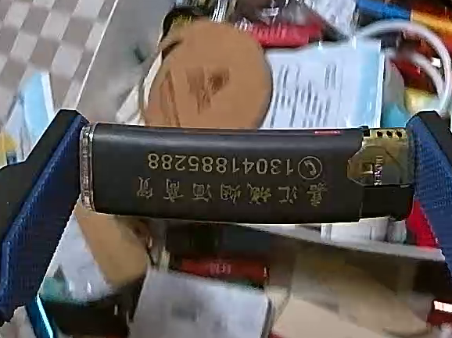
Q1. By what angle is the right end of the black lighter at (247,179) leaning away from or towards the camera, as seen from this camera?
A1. 0 degrees

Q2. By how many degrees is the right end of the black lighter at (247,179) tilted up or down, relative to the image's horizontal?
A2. 0 degrees

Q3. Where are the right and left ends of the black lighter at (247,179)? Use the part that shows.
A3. (416,171) and (77,172)

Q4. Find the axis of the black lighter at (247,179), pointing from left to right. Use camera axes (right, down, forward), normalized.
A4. x=1.00, y=0.01, z=-0.04

